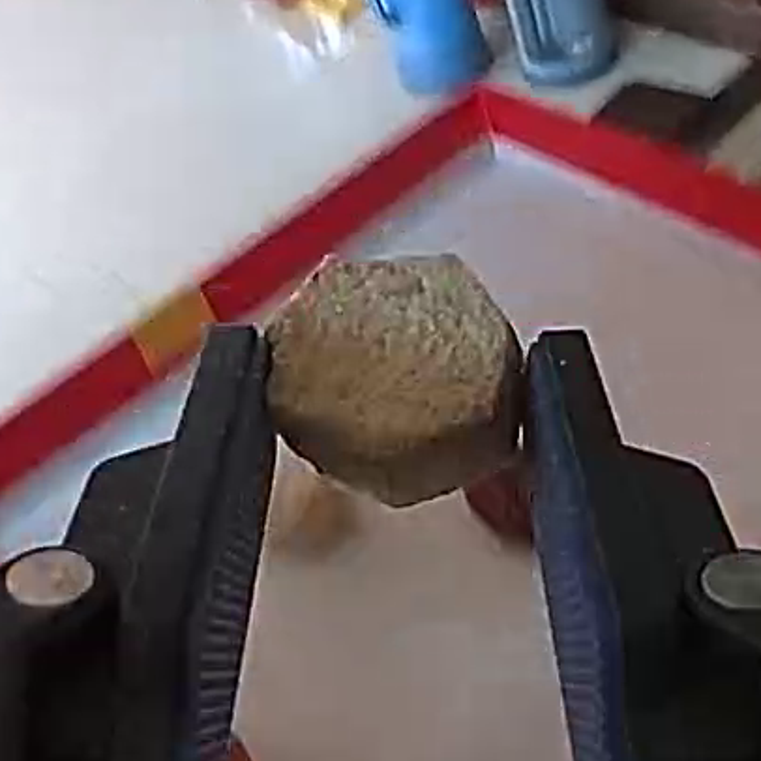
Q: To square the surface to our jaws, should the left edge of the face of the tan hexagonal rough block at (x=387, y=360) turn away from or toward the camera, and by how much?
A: Turn it 8° toward the camera
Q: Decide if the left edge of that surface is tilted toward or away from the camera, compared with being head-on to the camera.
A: Away
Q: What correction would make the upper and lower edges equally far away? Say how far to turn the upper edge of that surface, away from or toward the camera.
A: Turn it 24° toward the camera
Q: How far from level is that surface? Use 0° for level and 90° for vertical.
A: 20°
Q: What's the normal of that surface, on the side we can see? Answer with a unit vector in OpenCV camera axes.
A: (-0.14, -0.39, -0.91)
